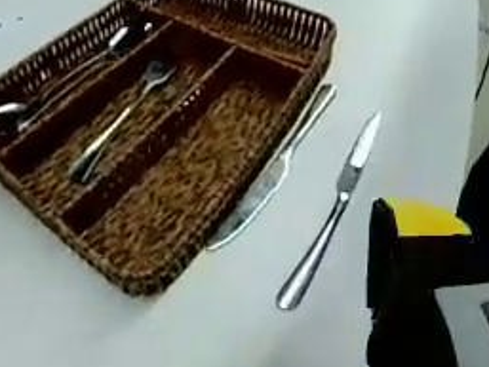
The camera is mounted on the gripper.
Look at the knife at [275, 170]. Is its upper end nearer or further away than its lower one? further away
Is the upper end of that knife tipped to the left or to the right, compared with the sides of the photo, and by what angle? to the right by 34°
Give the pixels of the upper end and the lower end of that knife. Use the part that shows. [330, 82] and [213, 253]
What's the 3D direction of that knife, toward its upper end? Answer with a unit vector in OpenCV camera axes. x=0.51, y=-0.71, z=0.48
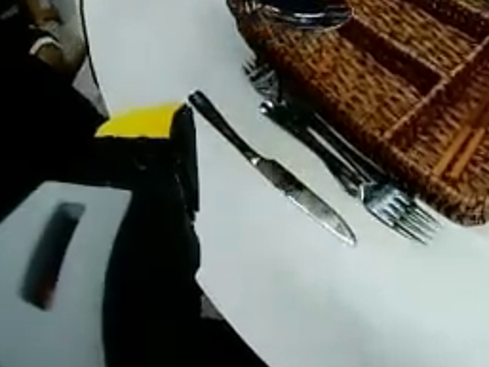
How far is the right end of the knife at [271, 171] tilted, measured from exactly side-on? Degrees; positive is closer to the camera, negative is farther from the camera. 29
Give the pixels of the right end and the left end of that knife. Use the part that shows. [360, 238] and [190, 94]
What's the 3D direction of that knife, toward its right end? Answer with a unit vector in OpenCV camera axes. x=0.63, y=0.61, z=-0.48
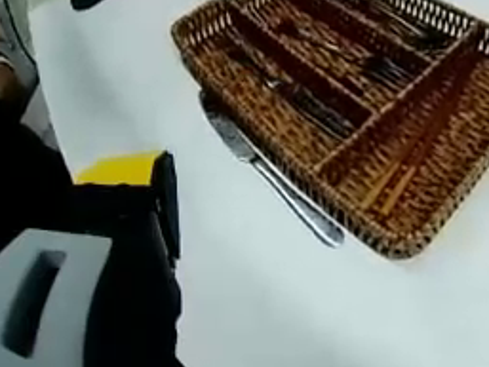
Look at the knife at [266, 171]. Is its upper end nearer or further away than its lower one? further away
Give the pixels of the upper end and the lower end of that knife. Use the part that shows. [198, 93] and [341, 242]
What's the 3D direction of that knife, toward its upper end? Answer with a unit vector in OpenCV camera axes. x=-0.57, y=-0.66, z=0.49
